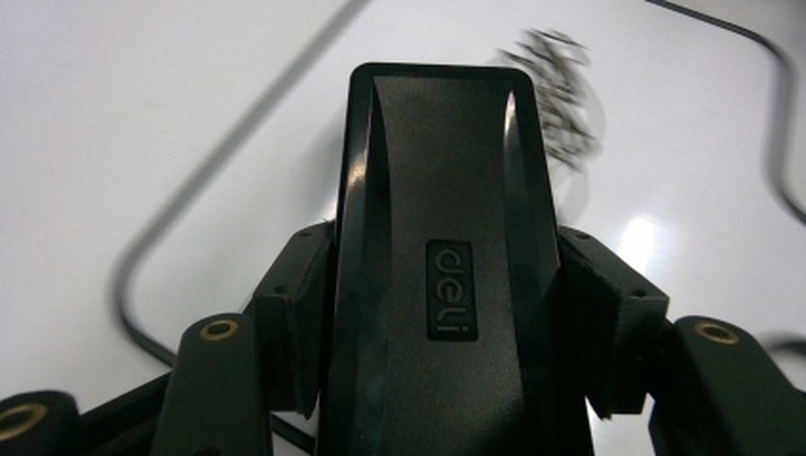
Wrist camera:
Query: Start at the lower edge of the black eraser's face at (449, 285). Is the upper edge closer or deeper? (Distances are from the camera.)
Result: Deeper.
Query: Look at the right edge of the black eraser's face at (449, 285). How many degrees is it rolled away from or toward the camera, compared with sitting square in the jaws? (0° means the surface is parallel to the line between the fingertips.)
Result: Away from the camera by 3 degrees.
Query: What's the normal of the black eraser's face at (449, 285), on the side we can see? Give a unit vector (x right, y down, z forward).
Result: x=0.05, y=-0.41, z=-0.91
